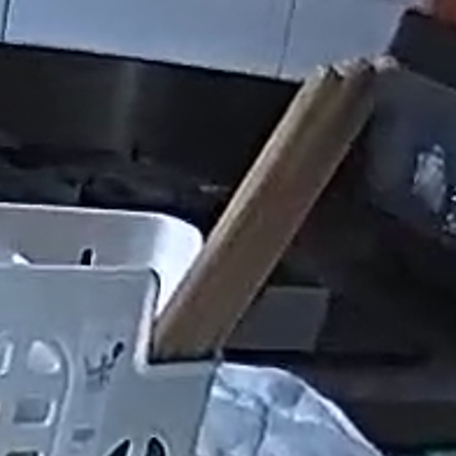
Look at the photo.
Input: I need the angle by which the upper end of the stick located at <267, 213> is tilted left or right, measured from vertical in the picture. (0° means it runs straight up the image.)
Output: right by 32°
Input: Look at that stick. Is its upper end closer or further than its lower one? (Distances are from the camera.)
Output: closer
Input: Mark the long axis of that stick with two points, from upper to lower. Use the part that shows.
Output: <361, 56> and <169, 369>
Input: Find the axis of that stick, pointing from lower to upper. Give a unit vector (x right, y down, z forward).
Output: [0.44, -0.71, -0.55]
